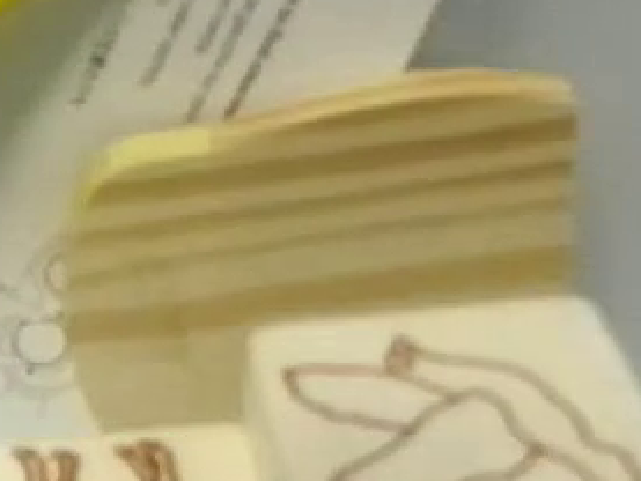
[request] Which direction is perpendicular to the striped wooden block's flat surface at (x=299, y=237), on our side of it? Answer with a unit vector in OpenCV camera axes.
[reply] x=0.24, y=0.40, z=-0.88
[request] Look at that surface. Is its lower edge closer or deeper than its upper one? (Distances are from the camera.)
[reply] deeper
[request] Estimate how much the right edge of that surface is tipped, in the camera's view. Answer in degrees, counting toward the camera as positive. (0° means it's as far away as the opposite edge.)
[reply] -15
